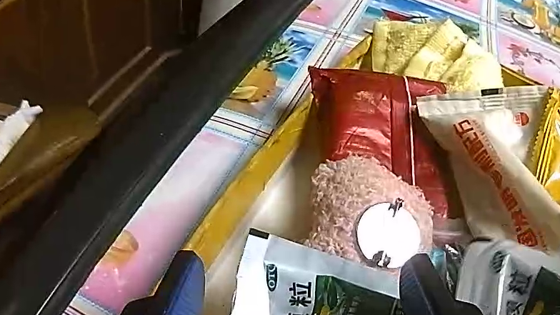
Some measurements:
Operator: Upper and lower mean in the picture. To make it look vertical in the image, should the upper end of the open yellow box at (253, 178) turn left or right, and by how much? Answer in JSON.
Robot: {"turn": "left", "degrees": 37}
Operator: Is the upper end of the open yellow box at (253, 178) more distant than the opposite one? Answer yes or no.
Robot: yes
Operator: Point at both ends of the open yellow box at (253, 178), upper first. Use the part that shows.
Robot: (314, 100) and (194, 257)
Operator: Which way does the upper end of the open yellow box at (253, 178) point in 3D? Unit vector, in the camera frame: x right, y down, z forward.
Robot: [0.45, -0.61, 0.66]
